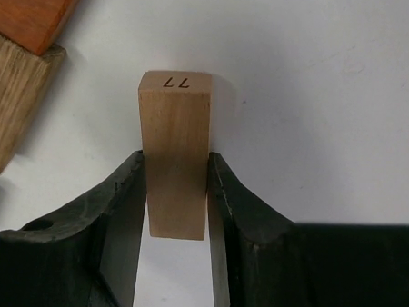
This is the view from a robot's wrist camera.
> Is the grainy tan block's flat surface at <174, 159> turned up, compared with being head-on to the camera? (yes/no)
no
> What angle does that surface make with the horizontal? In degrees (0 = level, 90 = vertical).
3 deg
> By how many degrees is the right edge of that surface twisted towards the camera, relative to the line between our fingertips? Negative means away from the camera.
5
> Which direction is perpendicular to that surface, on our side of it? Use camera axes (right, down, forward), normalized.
x=-0.06, y=0.64, z=-0.77
